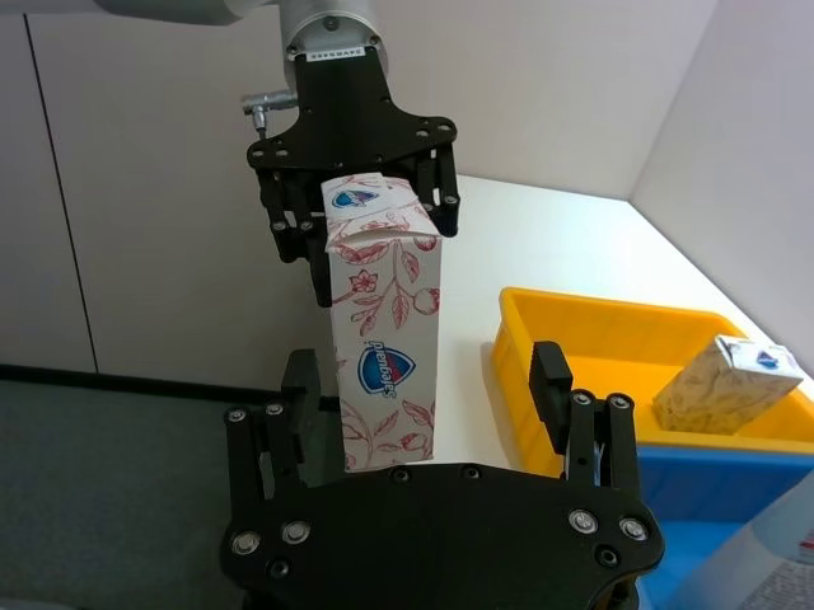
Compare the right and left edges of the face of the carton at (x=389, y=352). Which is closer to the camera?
Left

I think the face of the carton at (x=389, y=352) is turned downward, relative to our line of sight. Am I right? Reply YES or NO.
YES

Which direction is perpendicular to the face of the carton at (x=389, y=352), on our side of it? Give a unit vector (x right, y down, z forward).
[0.18, 0.47, -0.87]

